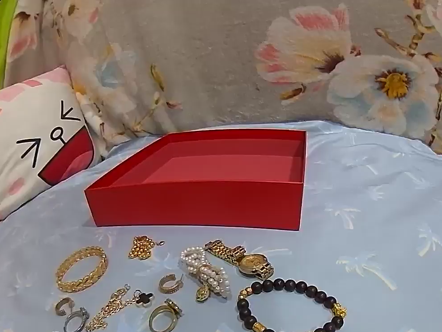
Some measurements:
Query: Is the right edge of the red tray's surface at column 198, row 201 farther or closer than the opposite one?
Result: Closer.
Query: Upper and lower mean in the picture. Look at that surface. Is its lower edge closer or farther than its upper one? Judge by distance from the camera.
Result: Farther.
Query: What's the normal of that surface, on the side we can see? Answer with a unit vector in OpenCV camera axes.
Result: (-0.21, 0.36, -0.91)
